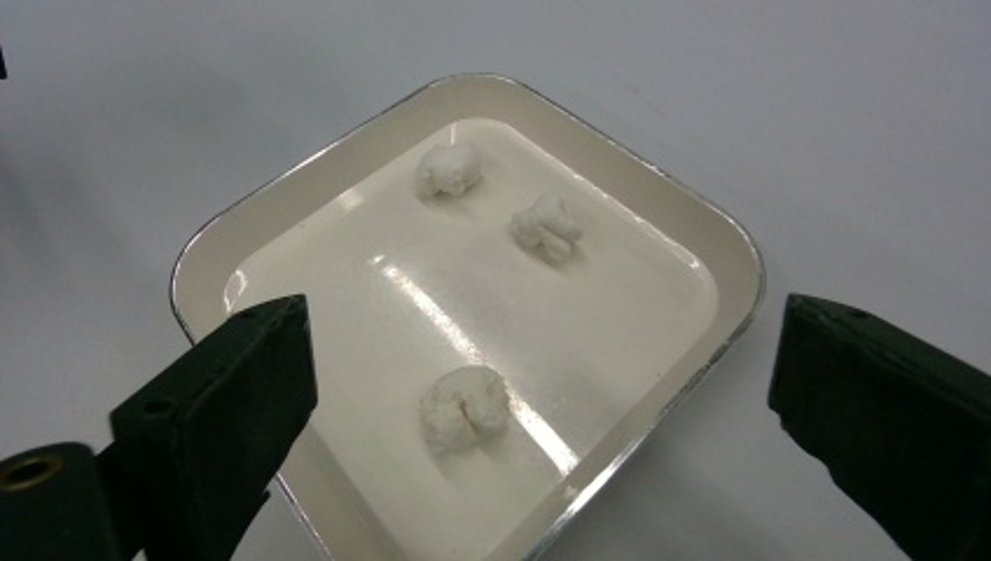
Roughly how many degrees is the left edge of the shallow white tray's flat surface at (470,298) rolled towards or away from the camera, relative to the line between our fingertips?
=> 5 degrees away
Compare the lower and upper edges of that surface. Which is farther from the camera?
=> upper
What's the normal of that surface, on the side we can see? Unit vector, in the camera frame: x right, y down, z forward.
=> [-0.08, -0.52, -0.85]
